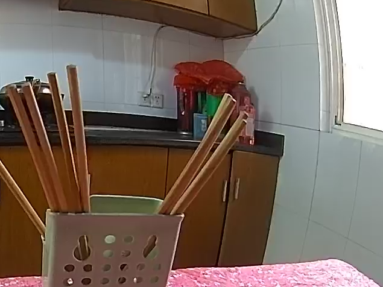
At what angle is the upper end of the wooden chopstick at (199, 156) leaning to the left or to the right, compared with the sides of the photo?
31° to the right
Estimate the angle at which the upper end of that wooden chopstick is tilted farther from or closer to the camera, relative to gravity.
7° closer to the camera
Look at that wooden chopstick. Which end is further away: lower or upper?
the lower end
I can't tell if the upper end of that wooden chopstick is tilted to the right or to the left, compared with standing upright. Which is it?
to the right
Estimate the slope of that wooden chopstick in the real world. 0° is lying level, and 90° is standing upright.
63°
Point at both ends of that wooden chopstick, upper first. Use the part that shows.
(233, 97) and (162, 214)
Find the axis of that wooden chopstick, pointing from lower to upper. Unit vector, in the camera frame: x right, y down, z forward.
(0.53, -0.84, -0.16)
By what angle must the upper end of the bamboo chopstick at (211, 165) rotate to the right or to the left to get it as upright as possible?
turn it 30° to the left
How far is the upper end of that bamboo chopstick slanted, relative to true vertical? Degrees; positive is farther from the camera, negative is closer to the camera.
0
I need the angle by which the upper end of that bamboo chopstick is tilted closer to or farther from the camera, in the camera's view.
4° closer to the camera
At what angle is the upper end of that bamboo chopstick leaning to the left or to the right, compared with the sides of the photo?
36° to the right
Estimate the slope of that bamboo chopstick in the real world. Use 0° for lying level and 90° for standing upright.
60°
